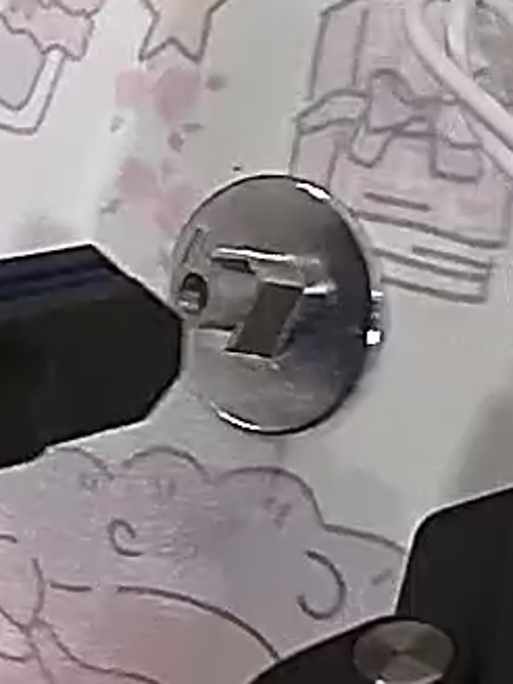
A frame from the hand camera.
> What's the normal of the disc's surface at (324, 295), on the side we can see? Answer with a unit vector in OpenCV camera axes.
x=-0.56, y=0.01, z=-0.83
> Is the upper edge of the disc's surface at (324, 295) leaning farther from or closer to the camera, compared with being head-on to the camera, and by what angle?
2 degrees farther
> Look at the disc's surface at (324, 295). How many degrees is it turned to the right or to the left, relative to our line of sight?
31 degrees left
